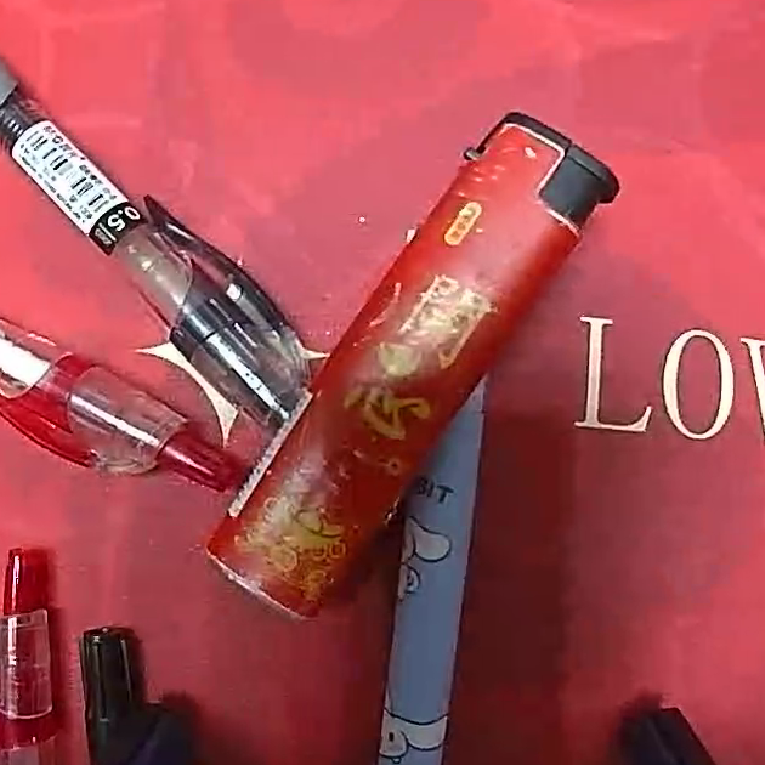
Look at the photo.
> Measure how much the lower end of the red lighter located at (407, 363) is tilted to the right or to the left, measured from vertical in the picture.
To the left by 33°
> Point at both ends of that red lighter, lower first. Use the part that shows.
(258, 597) and (561, 135)
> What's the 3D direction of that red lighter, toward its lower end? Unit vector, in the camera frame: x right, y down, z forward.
(-0.54, 0.84, 0.02)
